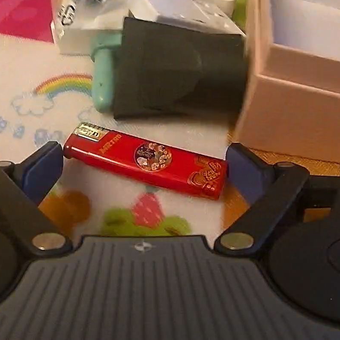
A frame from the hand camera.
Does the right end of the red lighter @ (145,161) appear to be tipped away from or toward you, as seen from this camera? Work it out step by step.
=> Ends: right (223,184); left (67,134)
Axis, left to right (right, down, forward): [0.95, 0.30, -0.12]
Result: Toward me
